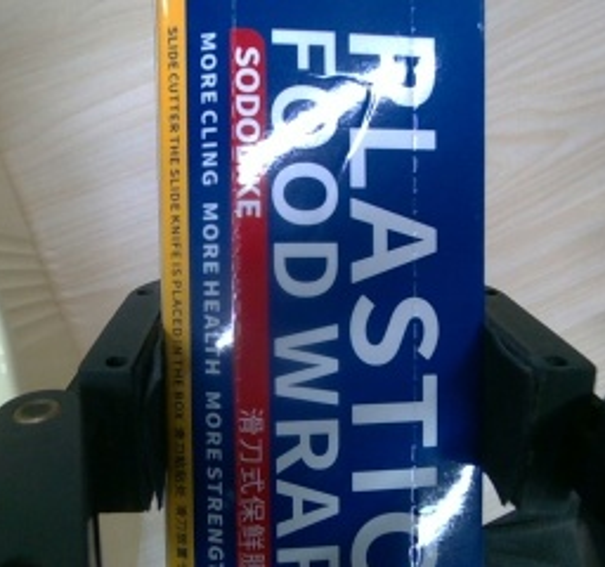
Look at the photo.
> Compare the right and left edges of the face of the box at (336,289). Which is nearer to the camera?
Left.
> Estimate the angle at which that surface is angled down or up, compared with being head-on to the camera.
Down by 3 degrees.
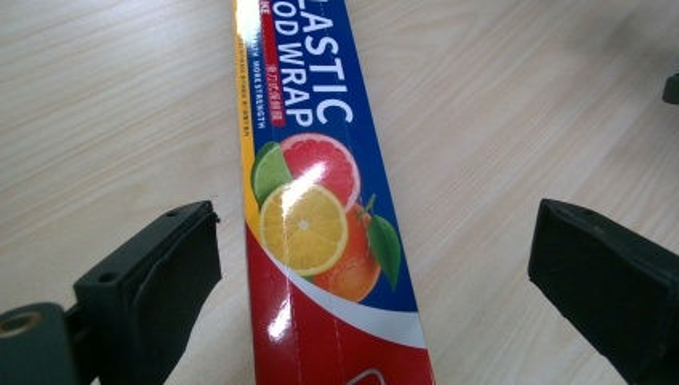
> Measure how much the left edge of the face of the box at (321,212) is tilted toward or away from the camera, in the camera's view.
Toward by 6 degrees.
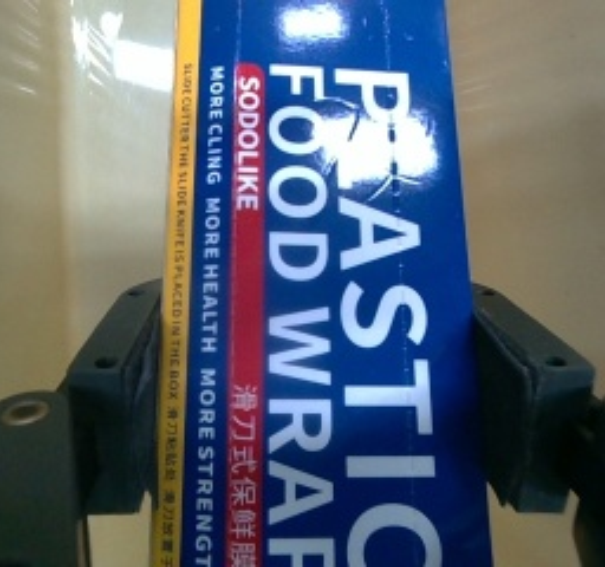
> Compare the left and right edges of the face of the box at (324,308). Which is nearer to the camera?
Left.
